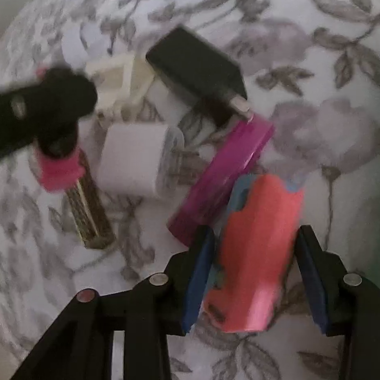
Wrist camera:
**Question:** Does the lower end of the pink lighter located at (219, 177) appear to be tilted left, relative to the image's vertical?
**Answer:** yes

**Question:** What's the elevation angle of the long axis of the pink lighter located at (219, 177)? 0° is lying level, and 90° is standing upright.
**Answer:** 1 degree

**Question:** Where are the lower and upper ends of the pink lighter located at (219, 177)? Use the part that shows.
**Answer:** (177, 239) and (263, 117)

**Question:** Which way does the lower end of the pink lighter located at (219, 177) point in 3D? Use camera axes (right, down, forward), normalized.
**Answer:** x=-0.57, y=0.81, z=0.08

